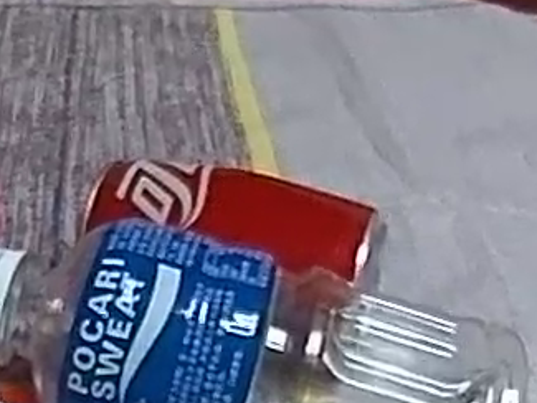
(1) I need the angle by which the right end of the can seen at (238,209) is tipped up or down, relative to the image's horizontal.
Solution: 14 degrees down
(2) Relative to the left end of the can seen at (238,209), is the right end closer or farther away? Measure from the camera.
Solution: closer
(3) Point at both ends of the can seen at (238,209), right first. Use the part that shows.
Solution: (380,247) and (94,175)
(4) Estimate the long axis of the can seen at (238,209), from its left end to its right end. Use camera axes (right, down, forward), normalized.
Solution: [0.95, 0.24, -0.22]
